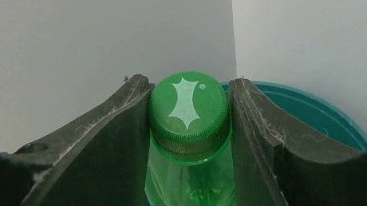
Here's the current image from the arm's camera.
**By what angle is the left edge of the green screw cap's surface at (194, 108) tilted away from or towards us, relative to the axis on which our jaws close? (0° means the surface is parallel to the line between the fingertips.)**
away from us by 1°

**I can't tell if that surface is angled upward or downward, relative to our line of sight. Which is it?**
upward

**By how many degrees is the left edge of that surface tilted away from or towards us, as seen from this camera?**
away from us by 1°

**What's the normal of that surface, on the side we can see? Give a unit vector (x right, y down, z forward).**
[-0.04, -0.38, -0.92]

